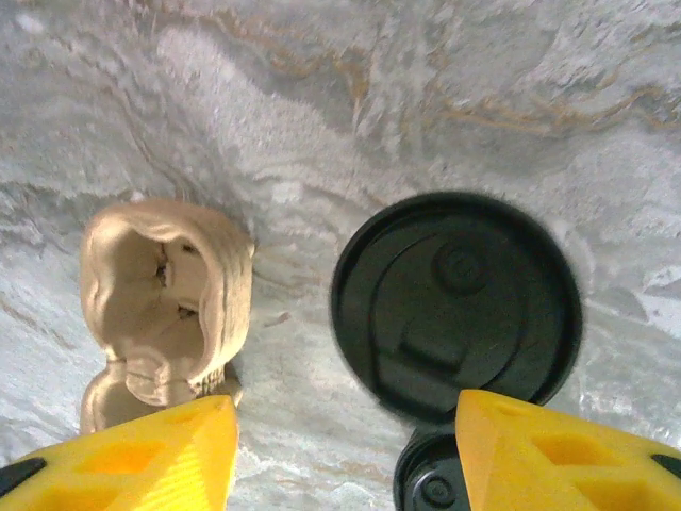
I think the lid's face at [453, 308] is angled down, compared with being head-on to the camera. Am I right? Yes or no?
Yes.
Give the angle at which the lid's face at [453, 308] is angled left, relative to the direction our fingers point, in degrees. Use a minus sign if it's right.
21
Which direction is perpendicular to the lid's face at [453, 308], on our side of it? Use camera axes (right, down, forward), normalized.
(-0.35, 0.12, -0.93)
